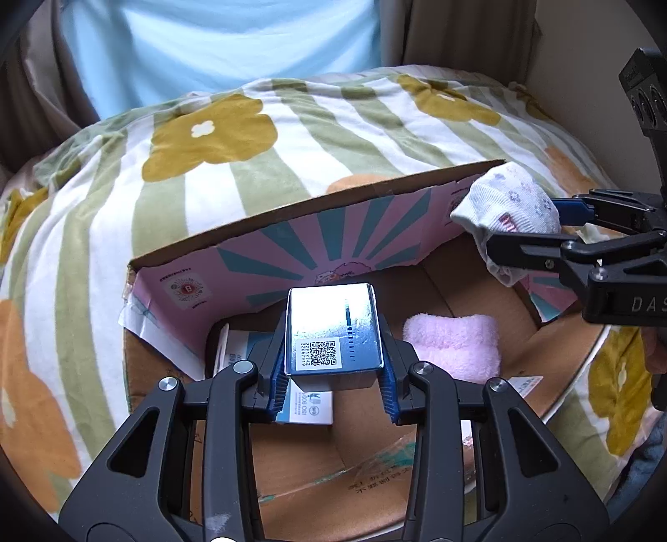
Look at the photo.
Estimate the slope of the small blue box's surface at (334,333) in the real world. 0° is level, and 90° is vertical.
8°.
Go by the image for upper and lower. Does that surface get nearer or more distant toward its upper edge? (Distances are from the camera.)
More distant.
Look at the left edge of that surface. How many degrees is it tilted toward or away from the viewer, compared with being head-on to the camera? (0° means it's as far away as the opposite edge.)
Toward by 1°.
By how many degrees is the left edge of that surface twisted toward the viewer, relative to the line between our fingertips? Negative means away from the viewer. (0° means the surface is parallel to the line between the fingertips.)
0
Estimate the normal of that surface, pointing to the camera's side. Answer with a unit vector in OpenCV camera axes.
(0.01, -0.60, -0.80)
